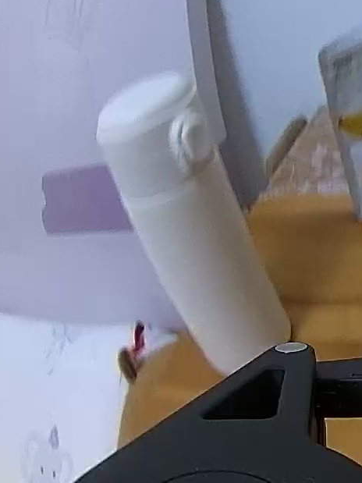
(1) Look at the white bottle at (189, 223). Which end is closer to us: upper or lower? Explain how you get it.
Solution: Ends: upper (139, 81); lower (257, 359)
Axis, lower to upper (right, down, forward): [-0.39, -0.78, -0.50]
Result: the upper end
